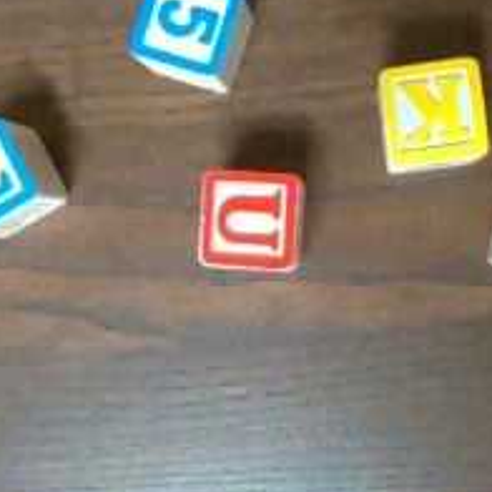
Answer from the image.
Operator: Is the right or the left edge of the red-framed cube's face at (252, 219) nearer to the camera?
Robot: right
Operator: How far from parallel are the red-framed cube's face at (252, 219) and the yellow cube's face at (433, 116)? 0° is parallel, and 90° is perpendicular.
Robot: 1°
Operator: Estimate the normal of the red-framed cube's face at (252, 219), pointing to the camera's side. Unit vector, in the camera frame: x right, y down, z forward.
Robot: x=-0.16, y=0.01, z=-0.99
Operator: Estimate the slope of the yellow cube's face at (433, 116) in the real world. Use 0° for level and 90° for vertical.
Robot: 1°
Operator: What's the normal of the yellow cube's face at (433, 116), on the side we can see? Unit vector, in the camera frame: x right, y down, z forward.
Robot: x=-0.15, y=0.01, z=-0.99
